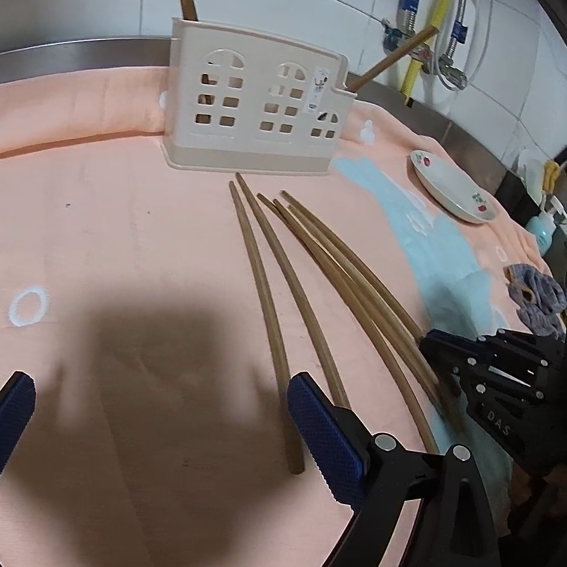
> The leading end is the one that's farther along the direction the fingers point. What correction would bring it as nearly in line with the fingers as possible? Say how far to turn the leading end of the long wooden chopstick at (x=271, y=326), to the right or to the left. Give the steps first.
Ends: upper (x=232, y=180); lower (x=295, y=474)
Axis, lower to upper (right, down, forward): (-0.24, -0.78, 0.58)
Fingers: (-0.38, -0.26, 0.89)
Result: 0 deg.
